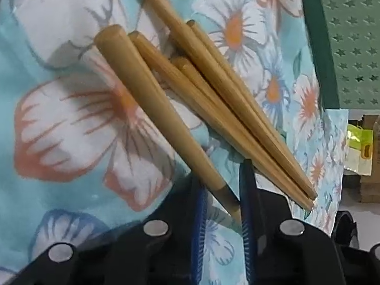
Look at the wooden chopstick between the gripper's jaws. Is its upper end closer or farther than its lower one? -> closer
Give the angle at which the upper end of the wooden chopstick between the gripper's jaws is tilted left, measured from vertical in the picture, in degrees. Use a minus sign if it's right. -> 36
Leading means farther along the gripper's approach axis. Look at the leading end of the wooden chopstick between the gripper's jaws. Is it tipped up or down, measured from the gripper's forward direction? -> down
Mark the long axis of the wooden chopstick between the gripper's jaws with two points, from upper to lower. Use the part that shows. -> (103, 28) and (240, 215)
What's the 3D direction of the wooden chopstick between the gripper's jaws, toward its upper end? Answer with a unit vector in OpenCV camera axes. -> [-0.39, -0.54, -0.75]
